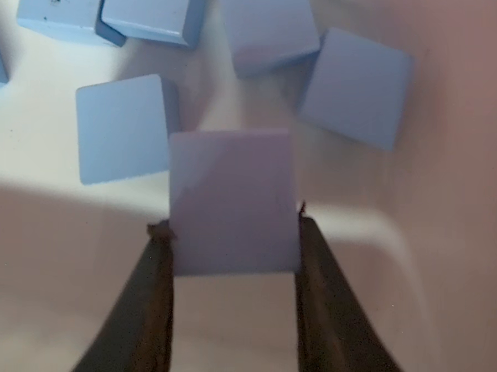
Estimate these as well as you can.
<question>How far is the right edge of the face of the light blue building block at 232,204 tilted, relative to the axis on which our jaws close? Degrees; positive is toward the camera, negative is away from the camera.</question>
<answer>1</answer>
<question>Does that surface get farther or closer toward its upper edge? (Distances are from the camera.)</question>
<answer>closer</answer>
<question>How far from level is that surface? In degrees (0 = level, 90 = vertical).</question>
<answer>3°</answer>
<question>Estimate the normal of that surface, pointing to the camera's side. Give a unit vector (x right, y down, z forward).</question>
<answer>[0.03, 0.17, -0.99]</answer>
